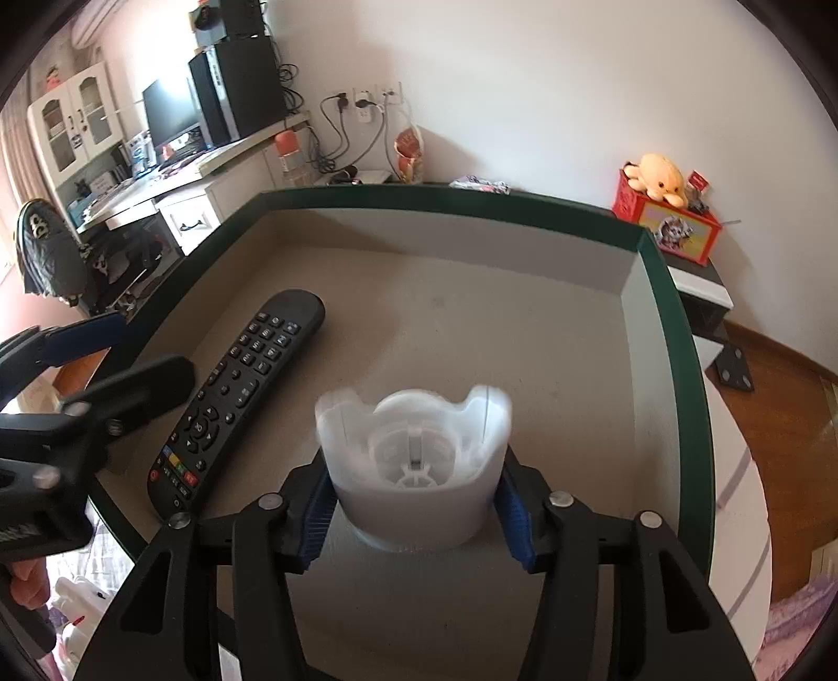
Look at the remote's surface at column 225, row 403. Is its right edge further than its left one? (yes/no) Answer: no
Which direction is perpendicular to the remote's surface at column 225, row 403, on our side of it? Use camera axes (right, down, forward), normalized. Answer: [-0.10, -0.60, -0.79]
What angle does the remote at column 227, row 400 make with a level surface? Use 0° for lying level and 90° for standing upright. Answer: 3°
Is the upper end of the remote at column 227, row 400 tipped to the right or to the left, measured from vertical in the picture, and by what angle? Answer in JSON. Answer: {"direction": "right", "degrees": 32}
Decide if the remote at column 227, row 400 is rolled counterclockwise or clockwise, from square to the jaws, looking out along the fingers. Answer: CW
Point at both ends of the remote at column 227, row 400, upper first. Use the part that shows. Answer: column 308, row 289 and column 162, row 518
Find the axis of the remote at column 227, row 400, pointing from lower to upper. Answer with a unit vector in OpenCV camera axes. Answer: [0.40, -0.76, 0.51]
